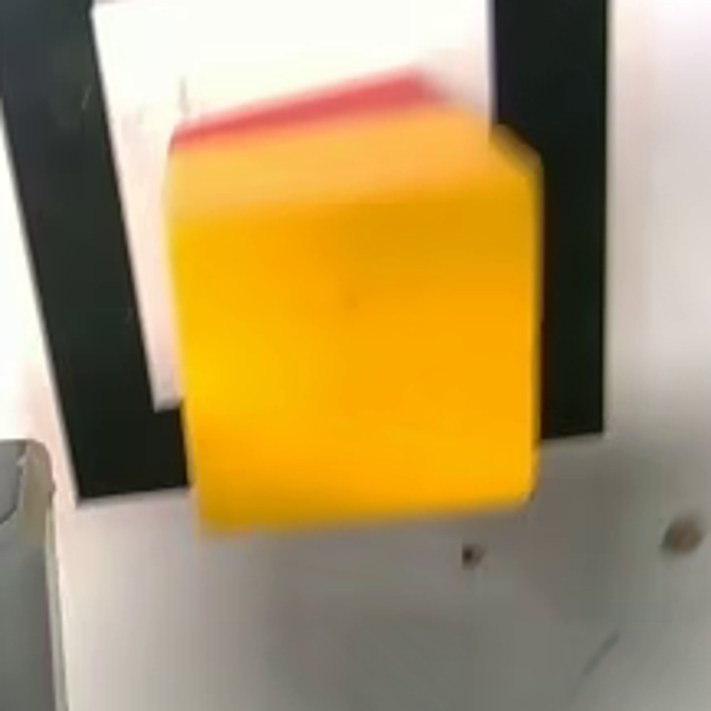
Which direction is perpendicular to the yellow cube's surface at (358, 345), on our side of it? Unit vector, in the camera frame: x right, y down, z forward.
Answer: (0.09, 0.33, -0.94)
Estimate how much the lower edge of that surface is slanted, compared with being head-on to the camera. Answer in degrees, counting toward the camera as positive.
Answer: -19
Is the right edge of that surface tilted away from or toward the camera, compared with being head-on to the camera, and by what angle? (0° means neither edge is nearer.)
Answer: Away by 6°.
